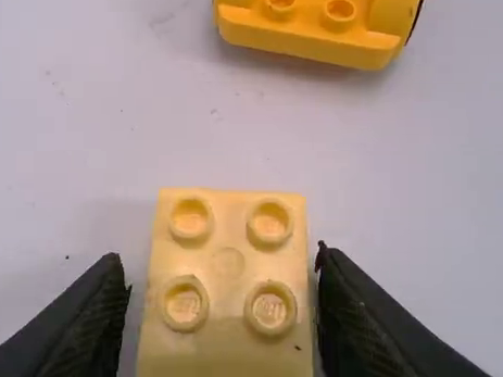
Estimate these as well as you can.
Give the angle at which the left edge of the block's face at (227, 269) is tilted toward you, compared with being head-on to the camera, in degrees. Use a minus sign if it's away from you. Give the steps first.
Normal (right, down, forward): x=0.05, y=-0.31, z=-0.95
Result: 0

